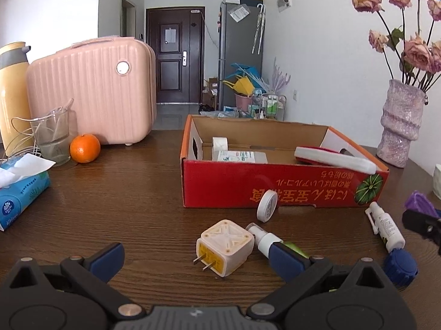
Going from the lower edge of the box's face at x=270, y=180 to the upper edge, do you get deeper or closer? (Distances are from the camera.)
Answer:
Closer
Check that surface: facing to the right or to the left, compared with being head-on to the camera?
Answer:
To the right
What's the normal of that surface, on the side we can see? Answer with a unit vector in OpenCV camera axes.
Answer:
[0.08, 0.50, -0.86]
